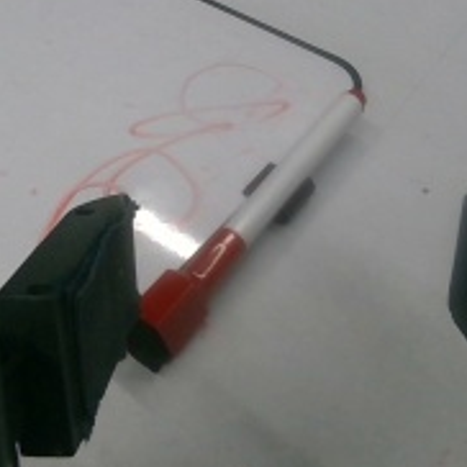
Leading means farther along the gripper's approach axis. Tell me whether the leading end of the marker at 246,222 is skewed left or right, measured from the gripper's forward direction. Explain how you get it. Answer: Ends: upper 359,90; lower 133,355
Axis, lower to upper (right, down, forward): x=0.56, y=-0.65, z=0.51
Fingers: x=0.02, y=-0.33, z=0.94
Result: right
